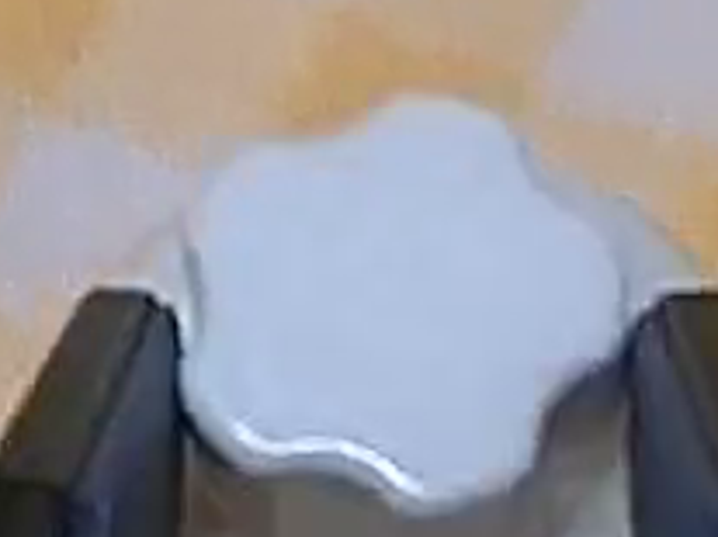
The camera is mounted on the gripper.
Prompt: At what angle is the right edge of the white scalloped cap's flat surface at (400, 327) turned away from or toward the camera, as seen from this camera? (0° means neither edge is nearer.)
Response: 1° toward.

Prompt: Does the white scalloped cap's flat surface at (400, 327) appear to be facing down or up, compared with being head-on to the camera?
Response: Up.

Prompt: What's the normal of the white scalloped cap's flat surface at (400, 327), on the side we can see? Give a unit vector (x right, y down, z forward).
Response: x=-0.03, y=-0.55, z=-0.83

